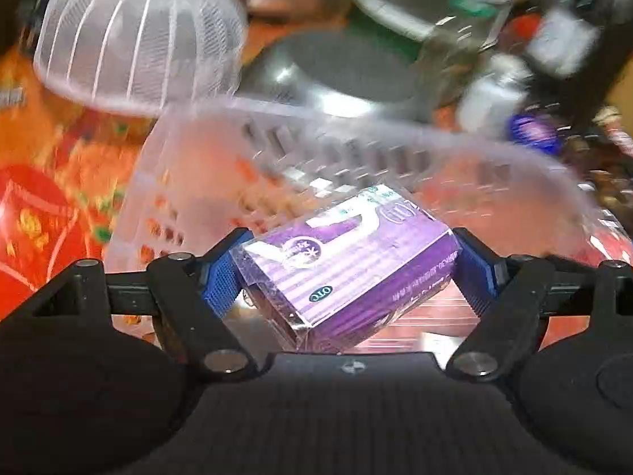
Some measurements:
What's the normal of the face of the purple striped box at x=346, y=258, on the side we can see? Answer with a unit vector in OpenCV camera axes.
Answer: x=0.01, y=-0.64, z=-0.76
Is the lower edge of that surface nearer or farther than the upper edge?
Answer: Nearer.
